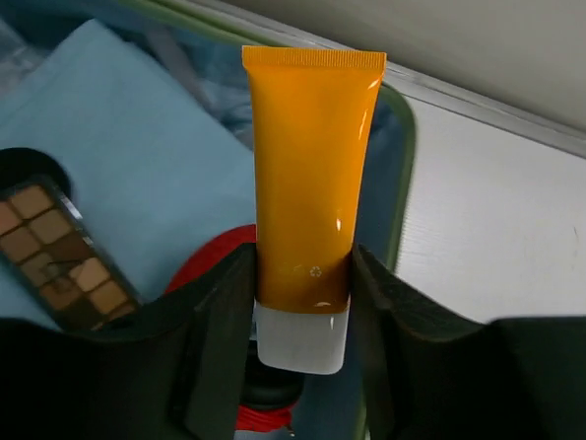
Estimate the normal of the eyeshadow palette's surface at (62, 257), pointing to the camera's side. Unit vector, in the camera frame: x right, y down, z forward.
(0.38, -0.02, -0.92)
